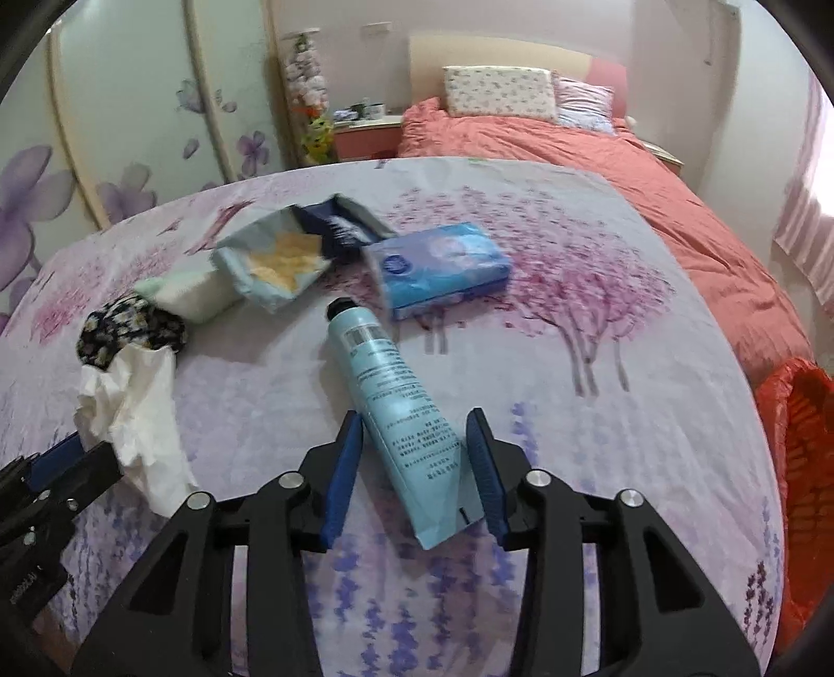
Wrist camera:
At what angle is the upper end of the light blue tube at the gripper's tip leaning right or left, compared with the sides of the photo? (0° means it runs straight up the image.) Left by 28°
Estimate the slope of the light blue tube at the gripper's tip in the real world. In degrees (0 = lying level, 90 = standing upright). 5°
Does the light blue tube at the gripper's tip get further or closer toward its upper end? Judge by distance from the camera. Further
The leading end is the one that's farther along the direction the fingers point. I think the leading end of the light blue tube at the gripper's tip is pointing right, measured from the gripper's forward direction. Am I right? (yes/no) No
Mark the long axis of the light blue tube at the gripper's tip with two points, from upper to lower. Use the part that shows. x=340, y=298 and x=463, y=532
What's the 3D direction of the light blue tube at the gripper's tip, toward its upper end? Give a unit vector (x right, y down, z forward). (-0.46, -0.73, 0.51)
